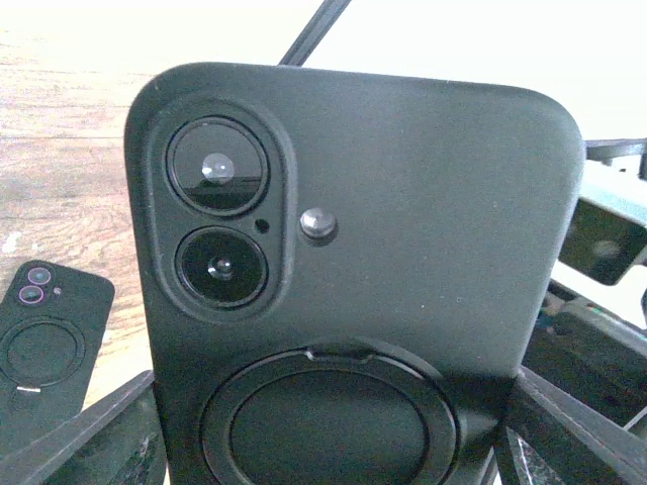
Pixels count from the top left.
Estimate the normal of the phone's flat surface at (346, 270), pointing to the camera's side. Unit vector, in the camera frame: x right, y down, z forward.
x=-0.01, y=0.31, z=-0.95
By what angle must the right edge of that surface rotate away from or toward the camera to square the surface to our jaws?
0°
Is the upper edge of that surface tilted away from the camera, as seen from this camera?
No
